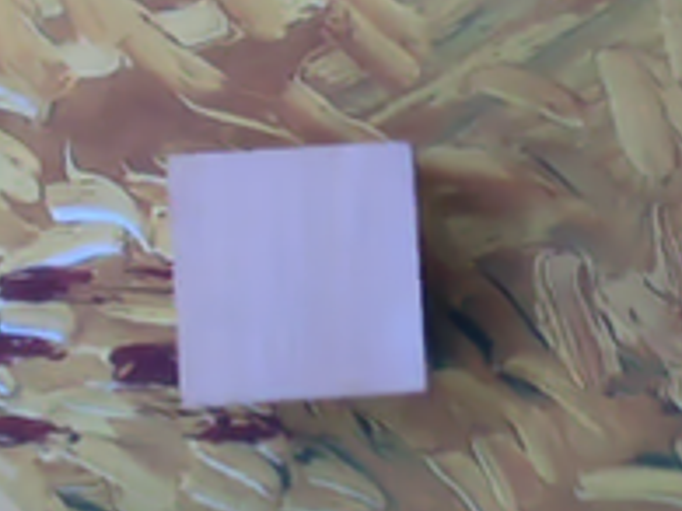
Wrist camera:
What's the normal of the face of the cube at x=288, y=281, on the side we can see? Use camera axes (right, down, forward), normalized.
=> [0.01, 0.03, -1.00]
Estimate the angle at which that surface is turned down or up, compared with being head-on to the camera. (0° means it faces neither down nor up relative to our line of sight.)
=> Down by 3 deg
